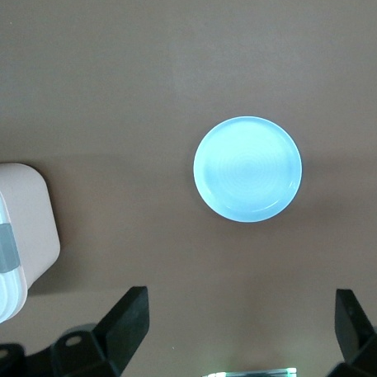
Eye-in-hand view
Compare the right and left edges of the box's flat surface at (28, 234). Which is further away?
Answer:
right
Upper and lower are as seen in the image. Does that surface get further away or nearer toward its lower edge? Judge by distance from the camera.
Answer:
nearer
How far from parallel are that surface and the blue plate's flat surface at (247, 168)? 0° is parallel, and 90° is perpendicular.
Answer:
77 deg
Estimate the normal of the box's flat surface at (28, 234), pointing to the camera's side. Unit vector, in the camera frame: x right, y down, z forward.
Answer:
[0.99, -0.11, 0.00]
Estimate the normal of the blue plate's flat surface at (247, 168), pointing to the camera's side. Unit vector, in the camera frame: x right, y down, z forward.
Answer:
[-0.20, 0.25, -0.95]
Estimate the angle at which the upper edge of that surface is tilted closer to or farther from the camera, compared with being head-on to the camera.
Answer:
11 deg closer
